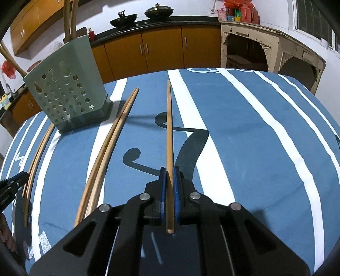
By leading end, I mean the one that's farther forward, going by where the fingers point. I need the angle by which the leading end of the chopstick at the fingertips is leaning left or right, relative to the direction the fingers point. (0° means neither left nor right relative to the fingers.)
1 degree left
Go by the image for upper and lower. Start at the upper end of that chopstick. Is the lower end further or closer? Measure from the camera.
closer
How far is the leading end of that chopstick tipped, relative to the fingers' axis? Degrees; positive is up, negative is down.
34
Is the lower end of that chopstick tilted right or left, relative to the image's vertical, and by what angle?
1 degree right
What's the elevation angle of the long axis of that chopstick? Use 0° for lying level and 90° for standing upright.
1 degree
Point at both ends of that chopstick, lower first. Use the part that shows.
(170, 233) and (169, 80)
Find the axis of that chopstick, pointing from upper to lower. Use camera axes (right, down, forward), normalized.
[0.01, 0.75, -0.66]
